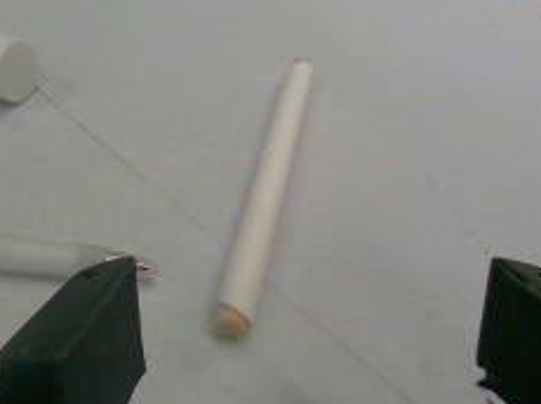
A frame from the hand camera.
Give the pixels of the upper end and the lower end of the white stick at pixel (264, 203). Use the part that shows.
(305, 60) and (225, 339)

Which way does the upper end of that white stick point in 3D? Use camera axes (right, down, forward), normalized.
(0.18, -0.67, 0.72)

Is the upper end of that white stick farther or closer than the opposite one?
Farther.

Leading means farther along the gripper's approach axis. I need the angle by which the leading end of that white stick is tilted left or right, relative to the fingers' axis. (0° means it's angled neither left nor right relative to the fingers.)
Right by 13°.

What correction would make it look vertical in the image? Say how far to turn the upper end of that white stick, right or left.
Turn it left by 16°.

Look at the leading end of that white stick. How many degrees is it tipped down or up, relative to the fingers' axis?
Up by 32°.

